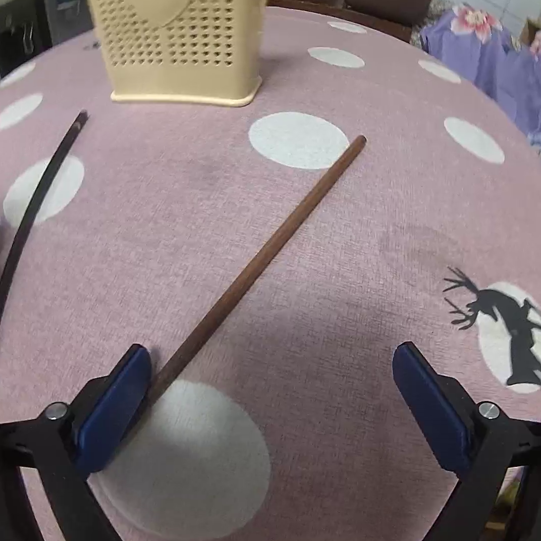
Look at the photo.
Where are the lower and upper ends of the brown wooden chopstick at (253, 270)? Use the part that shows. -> (144, 404) and (364, 137)
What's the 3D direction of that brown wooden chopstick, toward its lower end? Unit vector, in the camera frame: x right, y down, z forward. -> (-0.55, 0.70, -0.46)
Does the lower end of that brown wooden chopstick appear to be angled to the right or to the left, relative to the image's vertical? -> Left.
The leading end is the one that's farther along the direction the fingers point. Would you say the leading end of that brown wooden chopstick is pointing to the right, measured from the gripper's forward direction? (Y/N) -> Y
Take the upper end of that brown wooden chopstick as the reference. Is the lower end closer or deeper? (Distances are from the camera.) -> Closer.
